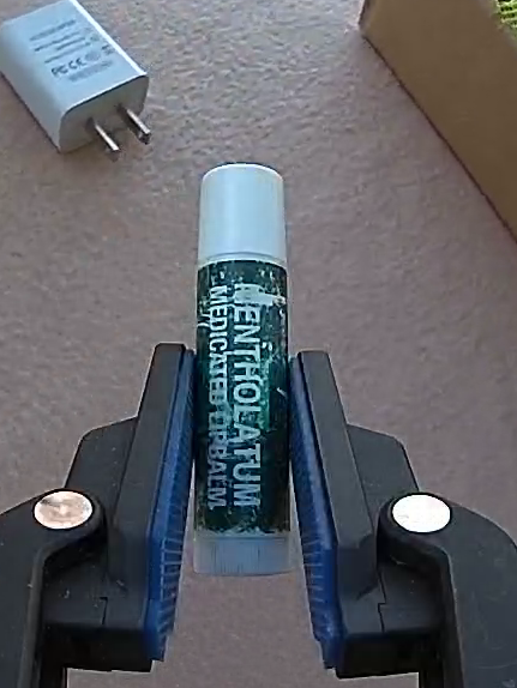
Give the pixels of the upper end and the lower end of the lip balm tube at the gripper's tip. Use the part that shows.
(x=240, y=163) and (x=244, y=575)
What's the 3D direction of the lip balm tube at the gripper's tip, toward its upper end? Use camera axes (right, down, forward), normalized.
x=-0.02, y=-0.96, z=0.27
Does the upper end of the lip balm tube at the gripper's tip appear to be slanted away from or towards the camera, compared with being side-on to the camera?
away
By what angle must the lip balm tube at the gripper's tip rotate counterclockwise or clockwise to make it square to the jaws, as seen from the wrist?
turn it 1 deg clockwise
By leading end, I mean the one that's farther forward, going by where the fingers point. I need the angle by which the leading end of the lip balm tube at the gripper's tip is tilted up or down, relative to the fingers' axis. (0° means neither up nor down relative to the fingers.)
46 deg up
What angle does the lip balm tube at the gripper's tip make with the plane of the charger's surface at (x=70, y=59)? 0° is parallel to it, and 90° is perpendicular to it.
7 deg
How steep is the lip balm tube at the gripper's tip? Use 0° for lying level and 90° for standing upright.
6 deg
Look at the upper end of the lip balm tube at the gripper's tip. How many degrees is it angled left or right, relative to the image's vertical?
1 deg left
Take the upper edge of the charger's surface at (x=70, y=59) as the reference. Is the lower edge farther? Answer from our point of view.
no
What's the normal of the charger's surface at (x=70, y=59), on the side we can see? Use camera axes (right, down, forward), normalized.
x=0.22, y=-0.38, z=-0.90
